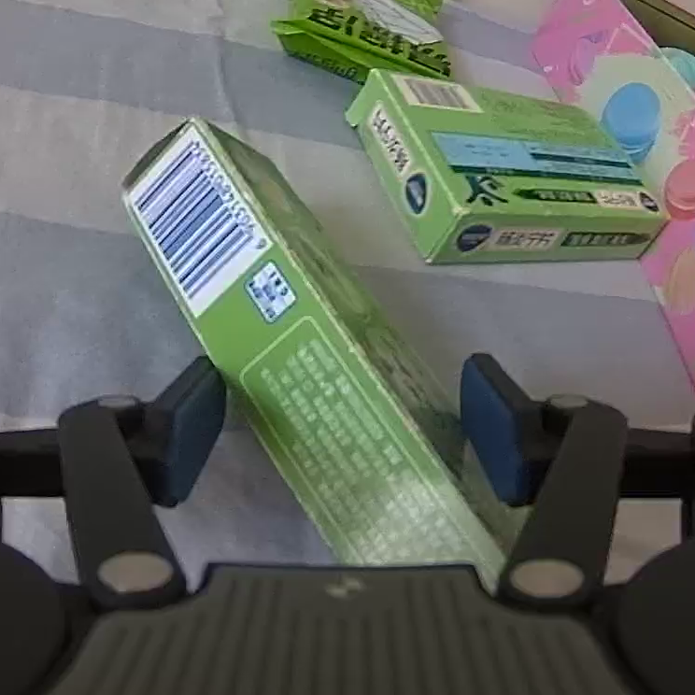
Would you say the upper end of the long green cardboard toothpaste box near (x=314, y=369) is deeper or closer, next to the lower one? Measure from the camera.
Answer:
deeper
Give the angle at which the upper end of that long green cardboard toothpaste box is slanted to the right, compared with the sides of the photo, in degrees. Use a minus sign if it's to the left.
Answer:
-34
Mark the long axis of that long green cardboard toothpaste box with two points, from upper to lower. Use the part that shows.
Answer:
(x=163, y=136) and (x=475, y=593)
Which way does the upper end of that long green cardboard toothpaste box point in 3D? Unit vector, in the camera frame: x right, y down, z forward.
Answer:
x=-0.56, y=-0.80, z=0.22
